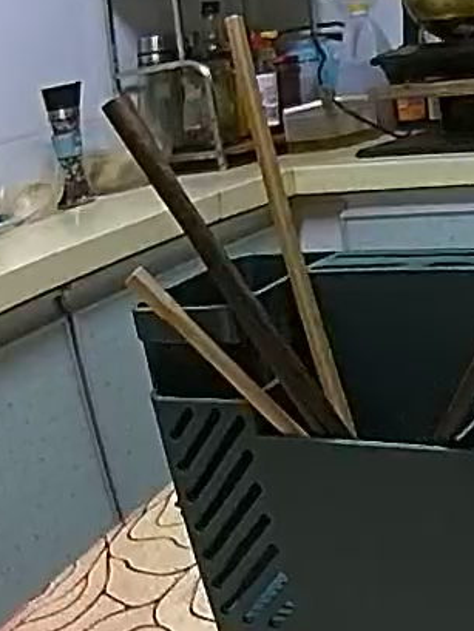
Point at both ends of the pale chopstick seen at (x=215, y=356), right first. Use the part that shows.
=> (x=301, y=439) and (x=130, y=272)
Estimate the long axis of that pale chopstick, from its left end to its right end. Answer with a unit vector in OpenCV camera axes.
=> [0.72, 0.69, 0.05]
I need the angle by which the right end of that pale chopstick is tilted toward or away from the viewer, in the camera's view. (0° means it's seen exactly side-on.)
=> Away by 3 deg.
